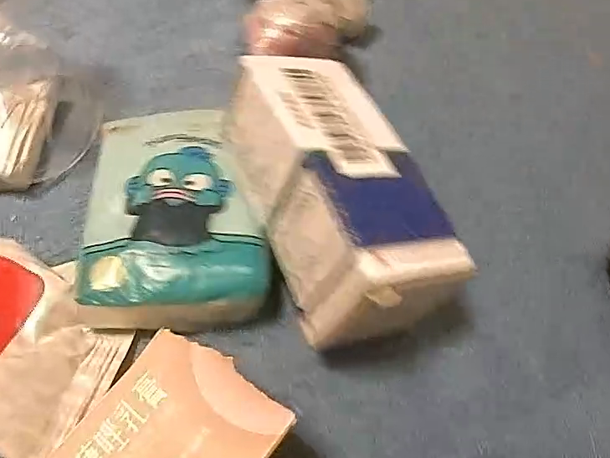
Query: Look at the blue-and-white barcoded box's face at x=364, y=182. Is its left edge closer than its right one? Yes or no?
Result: Yes
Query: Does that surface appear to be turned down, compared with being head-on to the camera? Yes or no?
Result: No
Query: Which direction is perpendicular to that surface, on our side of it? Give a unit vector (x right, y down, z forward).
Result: [0.38, -0.58, -0.72]
